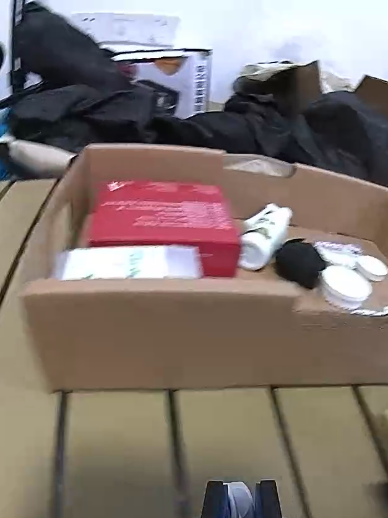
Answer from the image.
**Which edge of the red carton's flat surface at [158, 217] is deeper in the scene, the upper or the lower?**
Upper.

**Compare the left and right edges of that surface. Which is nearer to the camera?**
Left.

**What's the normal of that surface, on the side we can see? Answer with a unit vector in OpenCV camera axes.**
(0.14, -0.83, -0.55)

